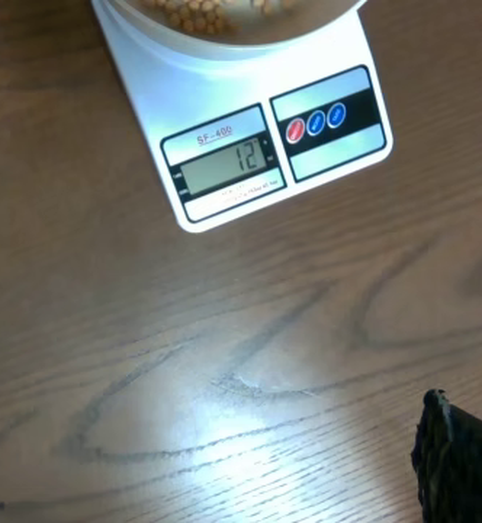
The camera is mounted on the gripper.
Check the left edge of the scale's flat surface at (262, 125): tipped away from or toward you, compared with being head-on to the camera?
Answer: toward
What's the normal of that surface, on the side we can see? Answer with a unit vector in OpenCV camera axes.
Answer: [0.23, 0.16, -0.96]
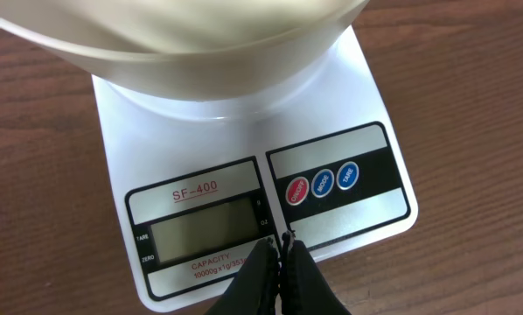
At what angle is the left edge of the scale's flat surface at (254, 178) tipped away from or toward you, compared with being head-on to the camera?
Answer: 0 deg
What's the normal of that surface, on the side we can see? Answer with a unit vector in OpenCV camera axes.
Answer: [0.03, -0.15, -0.99]
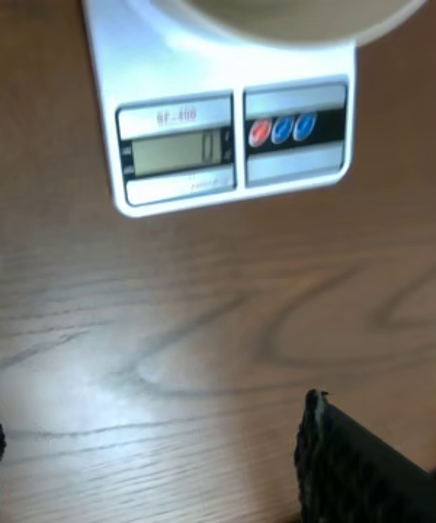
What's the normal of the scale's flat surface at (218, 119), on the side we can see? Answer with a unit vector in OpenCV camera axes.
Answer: [0.37, 0.31, -0.87]
